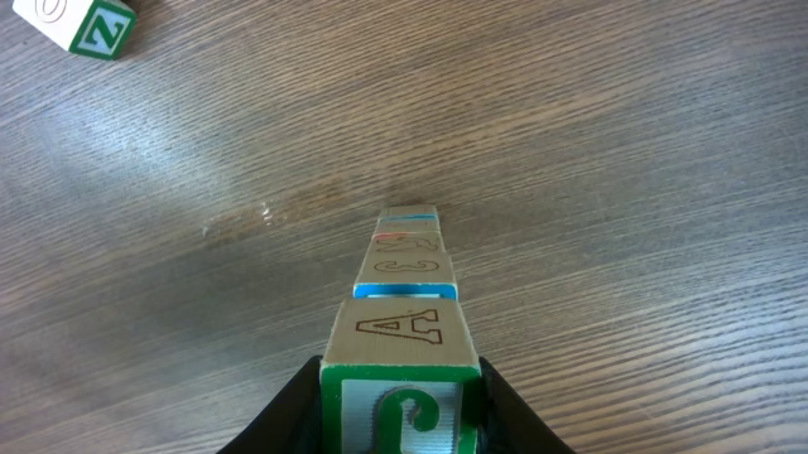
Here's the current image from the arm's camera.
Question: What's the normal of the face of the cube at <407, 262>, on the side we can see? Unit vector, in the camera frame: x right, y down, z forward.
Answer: x=-0.03, y=-0.98, z=-0.21

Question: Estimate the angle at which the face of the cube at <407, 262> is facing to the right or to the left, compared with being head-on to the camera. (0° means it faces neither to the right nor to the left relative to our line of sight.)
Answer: 5 degrees left

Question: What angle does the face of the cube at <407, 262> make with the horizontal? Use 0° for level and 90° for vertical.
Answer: 89 degrees

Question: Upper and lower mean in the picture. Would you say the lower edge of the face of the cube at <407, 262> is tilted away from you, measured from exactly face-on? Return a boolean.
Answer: false

